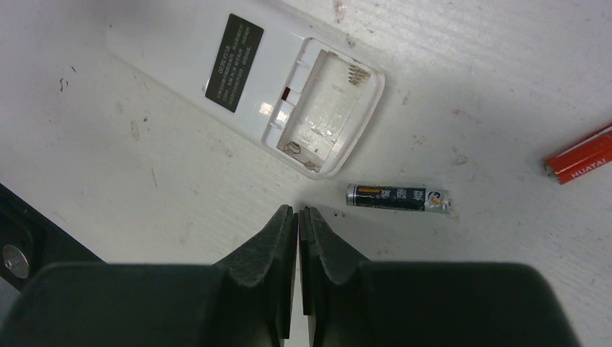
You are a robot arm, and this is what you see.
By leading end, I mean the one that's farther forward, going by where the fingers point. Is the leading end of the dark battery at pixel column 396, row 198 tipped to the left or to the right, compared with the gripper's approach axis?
To the left
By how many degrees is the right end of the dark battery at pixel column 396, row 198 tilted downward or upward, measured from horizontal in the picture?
Downward by 4 degrees
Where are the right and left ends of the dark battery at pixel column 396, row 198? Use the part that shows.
column 450, row 202 and column 346, row 194
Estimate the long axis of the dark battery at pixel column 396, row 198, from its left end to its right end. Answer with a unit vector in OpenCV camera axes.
x=0.95, y=0.05, z=-0.32
